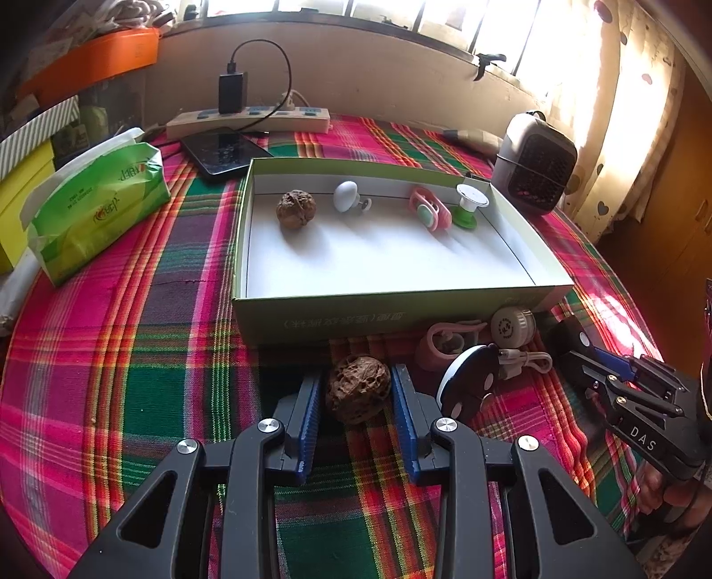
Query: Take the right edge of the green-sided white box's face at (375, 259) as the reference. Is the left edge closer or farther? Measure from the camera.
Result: Closer.
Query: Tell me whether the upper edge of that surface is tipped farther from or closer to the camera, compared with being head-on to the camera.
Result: Farther from the camera.
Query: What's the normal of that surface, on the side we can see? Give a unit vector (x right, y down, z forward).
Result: [0.20, -0.63, -0.75]
